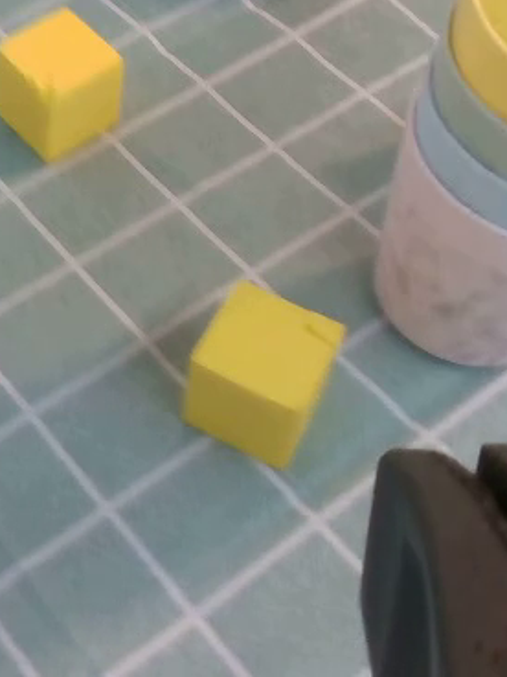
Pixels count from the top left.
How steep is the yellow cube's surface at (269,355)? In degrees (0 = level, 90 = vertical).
2 degrees
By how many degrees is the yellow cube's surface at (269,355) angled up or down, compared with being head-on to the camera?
31 degrees up
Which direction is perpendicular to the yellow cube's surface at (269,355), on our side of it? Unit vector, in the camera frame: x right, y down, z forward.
x=0.13, y=-0.52, z=-0.84
